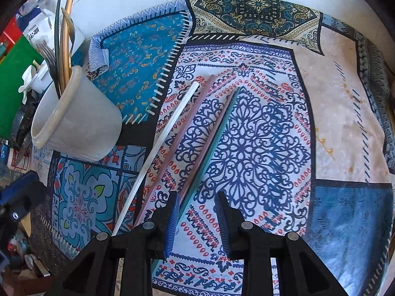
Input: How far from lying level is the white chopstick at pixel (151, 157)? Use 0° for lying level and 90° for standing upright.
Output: 0°
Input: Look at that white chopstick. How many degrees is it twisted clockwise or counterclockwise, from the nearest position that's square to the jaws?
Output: clockwise by 30°
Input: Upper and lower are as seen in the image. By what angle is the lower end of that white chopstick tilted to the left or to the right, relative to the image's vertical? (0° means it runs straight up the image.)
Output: to the left by 29°
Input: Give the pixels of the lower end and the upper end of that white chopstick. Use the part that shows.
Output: (113, 236) and (197, 82)
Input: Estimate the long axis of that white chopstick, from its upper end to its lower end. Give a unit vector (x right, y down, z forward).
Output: (-0.47, 0.86, -0.19)
